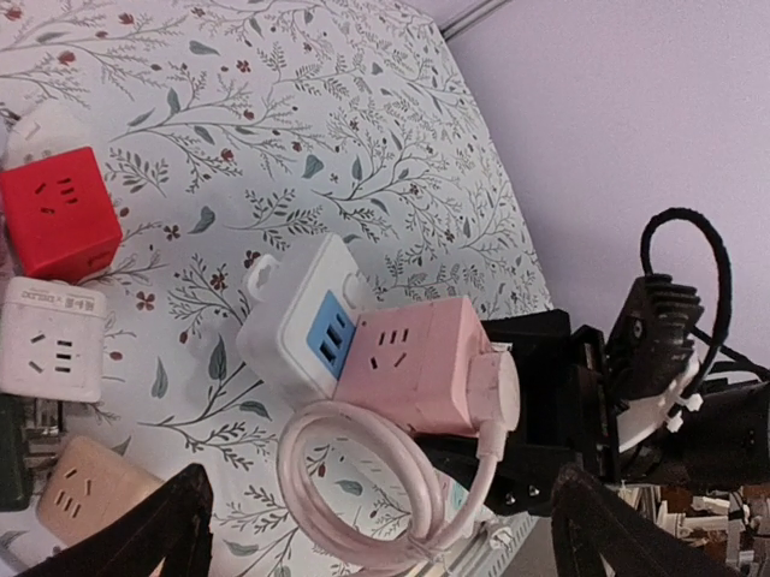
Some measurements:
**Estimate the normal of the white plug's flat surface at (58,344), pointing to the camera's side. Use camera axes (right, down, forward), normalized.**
(0.70, -0.23, -0.68)

